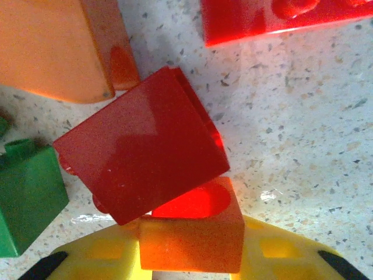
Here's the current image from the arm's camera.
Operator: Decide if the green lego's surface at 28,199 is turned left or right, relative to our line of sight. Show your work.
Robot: Normal (right, down, forward): x=0.99, y=-0.09, z=-0.08
Result: Right.
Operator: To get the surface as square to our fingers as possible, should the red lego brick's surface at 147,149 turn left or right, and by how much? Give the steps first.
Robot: Normal (right, down, forward): x=-0.06, y=0.28, z=-0.96
Fingers: x=0.01, y=-0.43, z=0.90
Result: Turn it right by 3 degrees.
